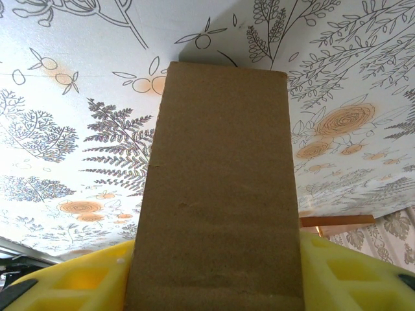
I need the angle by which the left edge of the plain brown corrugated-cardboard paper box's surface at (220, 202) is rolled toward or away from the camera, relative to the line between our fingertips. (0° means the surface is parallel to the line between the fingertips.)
5° toward
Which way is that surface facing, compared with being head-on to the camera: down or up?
up
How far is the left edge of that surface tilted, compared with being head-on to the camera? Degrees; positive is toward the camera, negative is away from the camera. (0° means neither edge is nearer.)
7
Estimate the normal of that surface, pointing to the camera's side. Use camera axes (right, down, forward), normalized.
[0.07, -0.37, -0.93]
